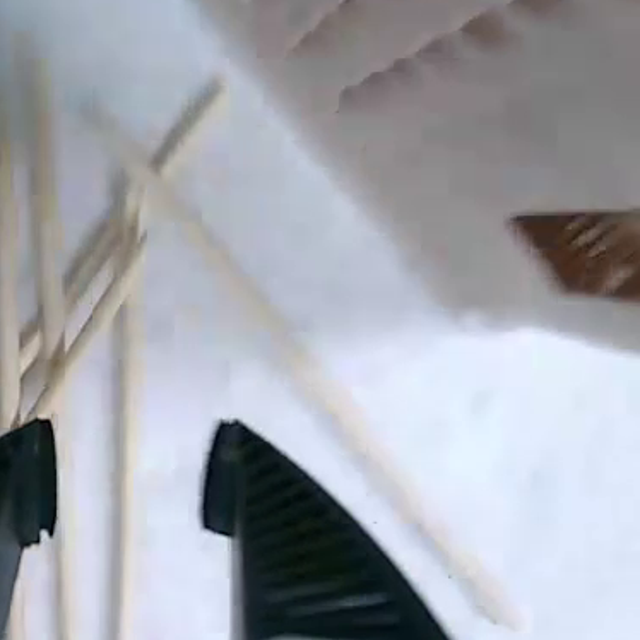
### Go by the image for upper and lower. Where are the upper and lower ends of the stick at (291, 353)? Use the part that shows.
(101, 112) and (508, 628)

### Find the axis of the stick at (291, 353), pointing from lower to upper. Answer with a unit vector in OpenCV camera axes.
(-0.58, -0.77, -0.26)

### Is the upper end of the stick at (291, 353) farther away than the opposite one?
No

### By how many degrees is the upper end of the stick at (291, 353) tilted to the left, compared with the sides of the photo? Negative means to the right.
38

